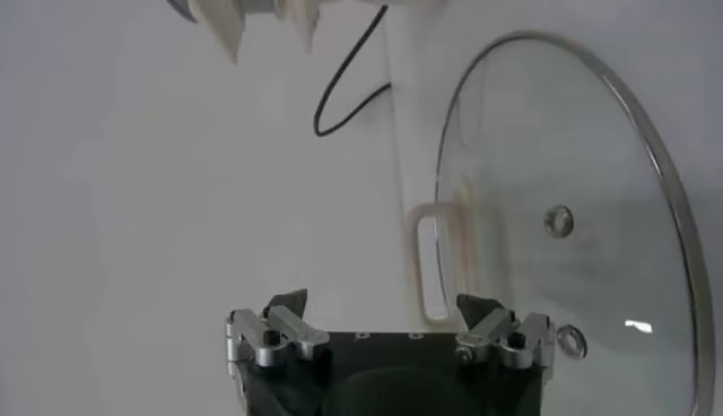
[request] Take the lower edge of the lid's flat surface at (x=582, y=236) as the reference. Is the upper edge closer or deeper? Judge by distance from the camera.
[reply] closer
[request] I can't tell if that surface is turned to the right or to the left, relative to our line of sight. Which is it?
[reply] left
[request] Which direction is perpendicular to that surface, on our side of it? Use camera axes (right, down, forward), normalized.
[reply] x=-0.98, y=0.11, z=-0.15
